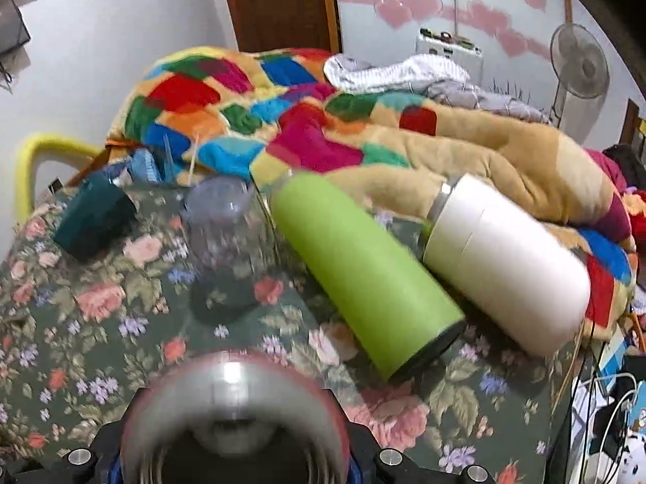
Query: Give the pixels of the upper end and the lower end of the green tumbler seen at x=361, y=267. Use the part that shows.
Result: x=282, y=181 and x=430, y=362
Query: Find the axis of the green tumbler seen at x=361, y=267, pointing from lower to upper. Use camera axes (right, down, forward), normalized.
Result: (-0.52, -0.62, 0.58)
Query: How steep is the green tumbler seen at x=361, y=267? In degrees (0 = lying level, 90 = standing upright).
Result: 0°
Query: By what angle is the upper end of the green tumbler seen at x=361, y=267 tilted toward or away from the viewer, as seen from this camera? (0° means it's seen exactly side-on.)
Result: away by 32°
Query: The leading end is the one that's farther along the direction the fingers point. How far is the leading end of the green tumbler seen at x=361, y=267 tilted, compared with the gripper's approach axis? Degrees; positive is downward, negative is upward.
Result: -39
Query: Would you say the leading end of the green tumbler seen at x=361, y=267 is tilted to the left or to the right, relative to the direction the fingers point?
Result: left
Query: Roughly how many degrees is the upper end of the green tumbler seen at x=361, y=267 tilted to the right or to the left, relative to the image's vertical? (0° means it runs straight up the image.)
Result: left by 39°
